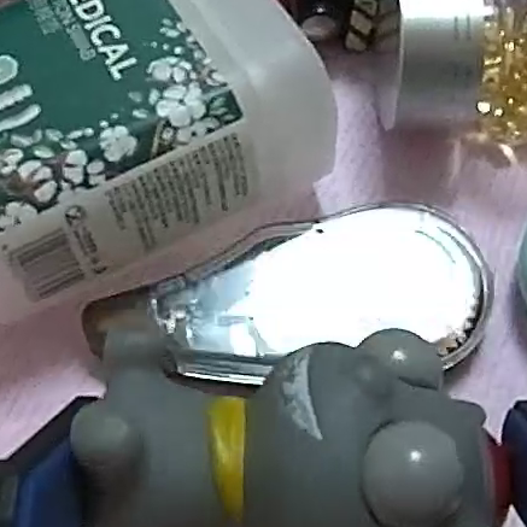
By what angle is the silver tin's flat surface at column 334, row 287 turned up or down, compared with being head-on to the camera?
30 deg up
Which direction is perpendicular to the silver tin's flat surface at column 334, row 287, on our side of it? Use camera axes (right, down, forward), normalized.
x=0.05, y=-0.52, z=-0.85
